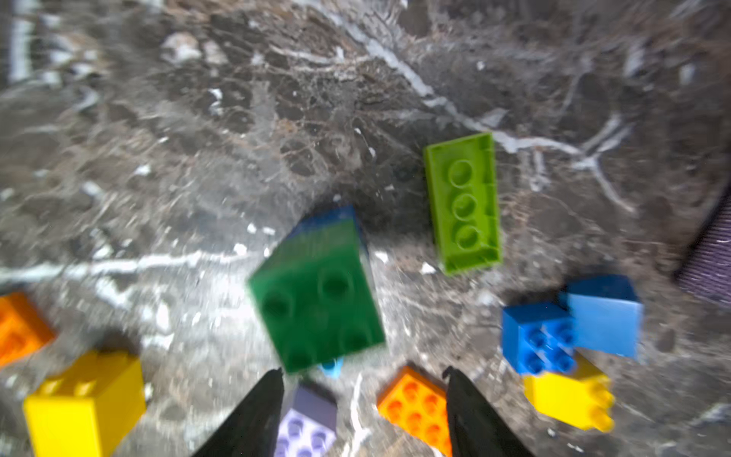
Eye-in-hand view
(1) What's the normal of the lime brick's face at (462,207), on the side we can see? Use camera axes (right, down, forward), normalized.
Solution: [-0.02, 0.26, -0.97]
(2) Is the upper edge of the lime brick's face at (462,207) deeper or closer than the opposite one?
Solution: closer
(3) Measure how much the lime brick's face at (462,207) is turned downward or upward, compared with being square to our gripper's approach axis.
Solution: 10 degrees up
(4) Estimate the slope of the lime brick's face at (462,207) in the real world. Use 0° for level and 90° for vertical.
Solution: 5 degrees
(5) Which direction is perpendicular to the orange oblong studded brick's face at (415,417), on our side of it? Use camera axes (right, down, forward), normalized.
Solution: [0.03, 0.18, -0.98]
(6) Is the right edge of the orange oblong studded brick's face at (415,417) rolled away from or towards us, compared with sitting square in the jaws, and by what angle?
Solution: 1 degree away
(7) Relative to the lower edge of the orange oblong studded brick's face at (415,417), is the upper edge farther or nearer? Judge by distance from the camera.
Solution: nearer
